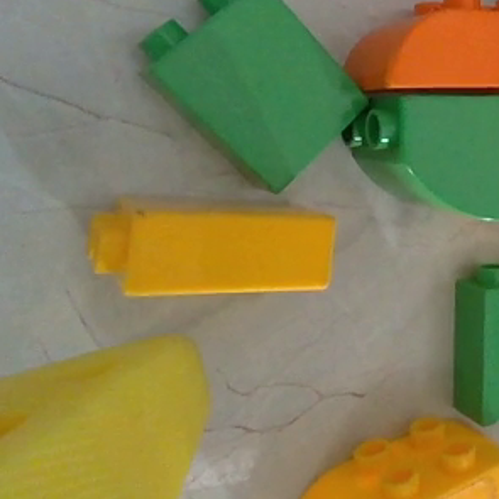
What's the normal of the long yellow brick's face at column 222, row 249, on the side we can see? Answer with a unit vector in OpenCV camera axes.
(0.24, 0.16, -0.96)

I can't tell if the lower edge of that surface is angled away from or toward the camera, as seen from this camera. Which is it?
away from the camera

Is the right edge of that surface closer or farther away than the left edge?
farther away

